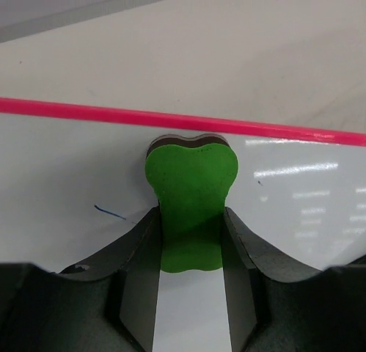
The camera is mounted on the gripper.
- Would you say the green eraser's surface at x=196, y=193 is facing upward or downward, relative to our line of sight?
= down
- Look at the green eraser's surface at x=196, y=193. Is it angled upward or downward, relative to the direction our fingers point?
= up
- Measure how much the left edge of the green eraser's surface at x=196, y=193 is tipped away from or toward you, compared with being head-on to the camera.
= toward by 6°
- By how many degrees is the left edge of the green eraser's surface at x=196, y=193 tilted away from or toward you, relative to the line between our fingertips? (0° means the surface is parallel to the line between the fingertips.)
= toward by 5°
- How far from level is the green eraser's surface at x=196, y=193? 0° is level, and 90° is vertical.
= 34°
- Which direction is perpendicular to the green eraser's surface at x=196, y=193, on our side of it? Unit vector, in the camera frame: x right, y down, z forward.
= (0.05, 0.39, -0.92)
